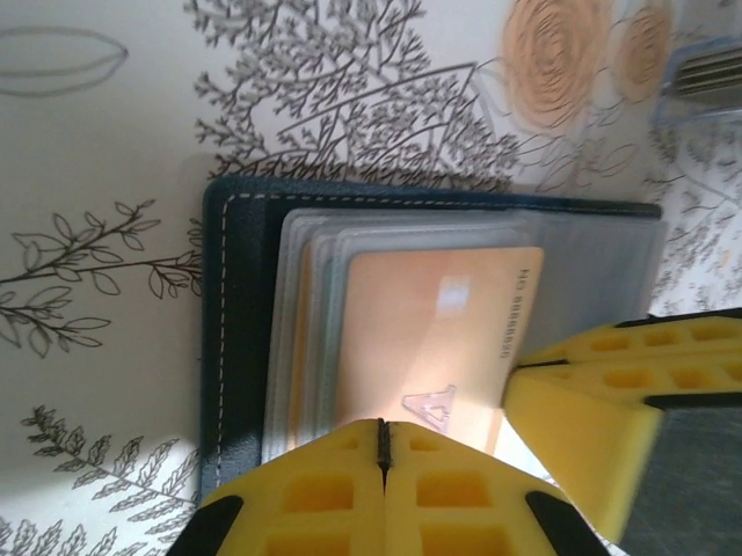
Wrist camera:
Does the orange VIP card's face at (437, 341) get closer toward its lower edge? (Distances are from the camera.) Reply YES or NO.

NO

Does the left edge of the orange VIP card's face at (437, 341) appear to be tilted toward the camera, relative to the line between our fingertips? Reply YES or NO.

YES

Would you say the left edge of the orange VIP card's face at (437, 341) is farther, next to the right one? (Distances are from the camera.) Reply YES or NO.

NO

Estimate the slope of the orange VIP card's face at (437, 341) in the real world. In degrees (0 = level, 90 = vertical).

3 degrees

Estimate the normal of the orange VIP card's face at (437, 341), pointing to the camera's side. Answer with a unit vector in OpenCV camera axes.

[0.49, 0.31, -0.81]

